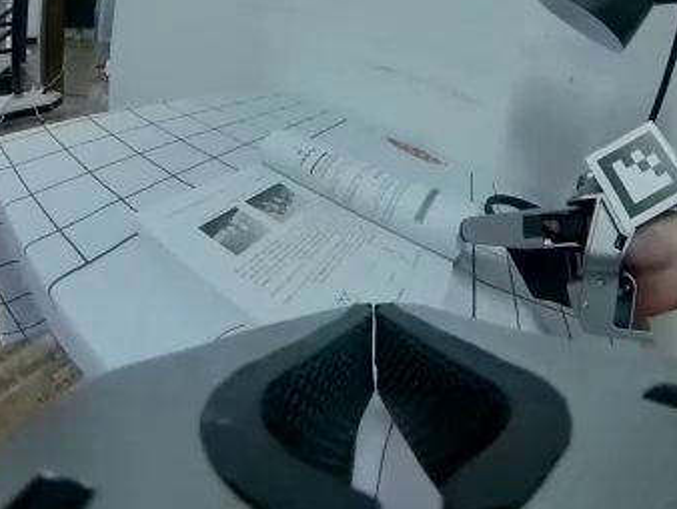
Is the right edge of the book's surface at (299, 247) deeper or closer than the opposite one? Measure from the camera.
deeper
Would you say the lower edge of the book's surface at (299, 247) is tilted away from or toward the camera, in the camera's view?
toward the camera
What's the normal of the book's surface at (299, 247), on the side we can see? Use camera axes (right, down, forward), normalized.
(0.21, -0.70, -0.69)
